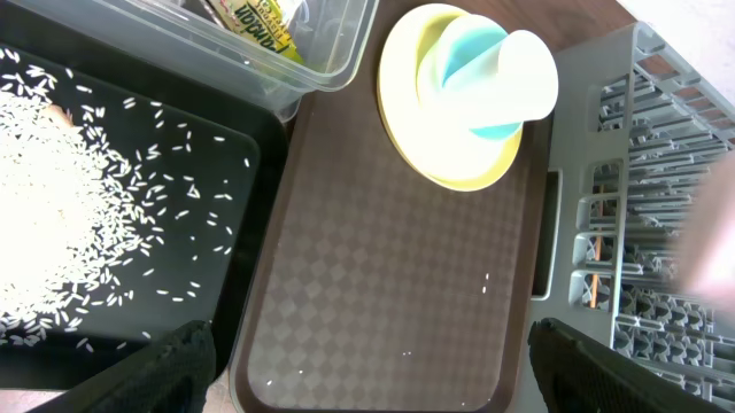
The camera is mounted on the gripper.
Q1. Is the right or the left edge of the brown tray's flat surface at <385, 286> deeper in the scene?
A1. right

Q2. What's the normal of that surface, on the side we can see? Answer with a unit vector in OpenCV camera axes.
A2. x=0.48, y=-0.05, z=-0.87

